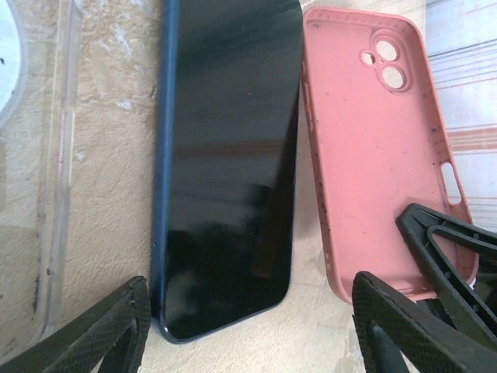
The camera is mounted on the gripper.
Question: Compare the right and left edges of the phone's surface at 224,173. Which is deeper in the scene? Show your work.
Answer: Normal (right, down, forward): x=0.71, y=0.02, z=-0.70
Result: right

